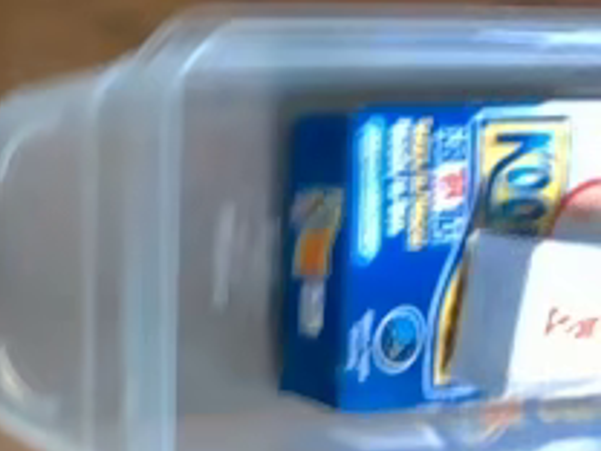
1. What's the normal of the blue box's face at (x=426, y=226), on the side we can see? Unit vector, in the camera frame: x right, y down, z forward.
[0.71, 0.07, -0.70]
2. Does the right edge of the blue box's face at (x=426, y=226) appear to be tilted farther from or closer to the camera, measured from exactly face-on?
Farther
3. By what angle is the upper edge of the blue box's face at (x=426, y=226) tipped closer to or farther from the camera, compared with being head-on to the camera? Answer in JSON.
{"direction": "closer", "degrees": 7}
